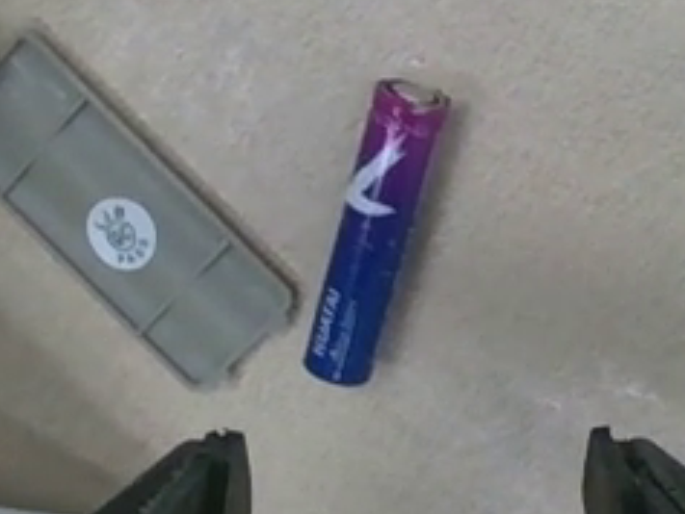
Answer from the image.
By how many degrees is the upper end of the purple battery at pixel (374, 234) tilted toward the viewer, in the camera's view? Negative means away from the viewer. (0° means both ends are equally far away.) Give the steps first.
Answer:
Ends: upper (414, 85); lower (334, 384)
Axis, lower to upper (right, down, forward): [0.24, -0.90, -0.36]
Result: 20
